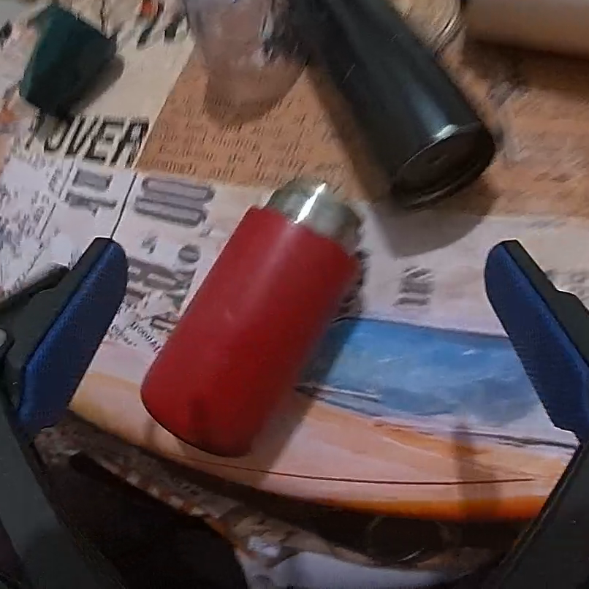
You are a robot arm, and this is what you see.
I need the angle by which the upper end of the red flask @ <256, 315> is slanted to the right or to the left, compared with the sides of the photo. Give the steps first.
Ends: upper <327, 184>; lower <183, 441>
Result: To the right by 29 degrees

